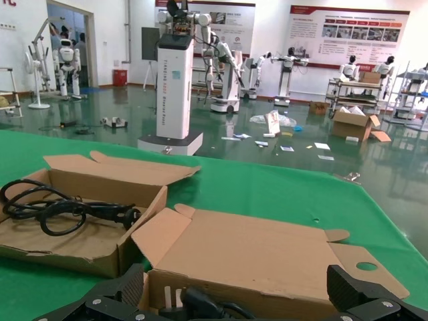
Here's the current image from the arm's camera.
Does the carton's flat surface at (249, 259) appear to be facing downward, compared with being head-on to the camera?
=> No
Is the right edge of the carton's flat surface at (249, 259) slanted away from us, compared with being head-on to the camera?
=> Yes
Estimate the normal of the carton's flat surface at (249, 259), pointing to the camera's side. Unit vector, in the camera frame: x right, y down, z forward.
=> [0.13, -0.98, -0.15]
